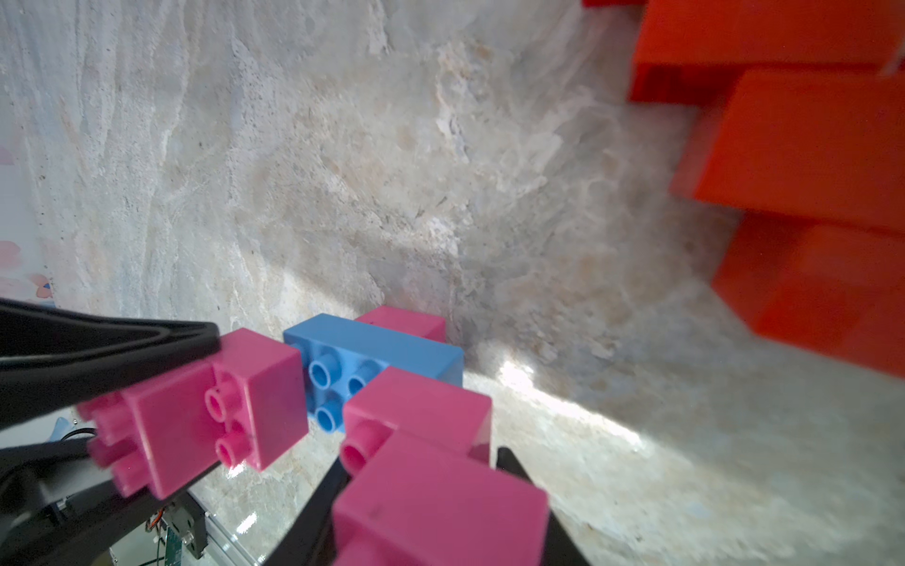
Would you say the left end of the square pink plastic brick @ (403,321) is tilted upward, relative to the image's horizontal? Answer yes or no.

yes

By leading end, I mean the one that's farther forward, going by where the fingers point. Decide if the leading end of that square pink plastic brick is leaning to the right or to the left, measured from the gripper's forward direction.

to the left

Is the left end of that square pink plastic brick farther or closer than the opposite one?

farther

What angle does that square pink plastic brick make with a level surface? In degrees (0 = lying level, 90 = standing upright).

1°

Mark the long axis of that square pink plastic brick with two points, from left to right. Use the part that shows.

(358,311) and (447,331)

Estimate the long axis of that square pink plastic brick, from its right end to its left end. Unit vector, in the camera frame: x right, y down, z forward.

(-0.91, -0.13, 0.40)

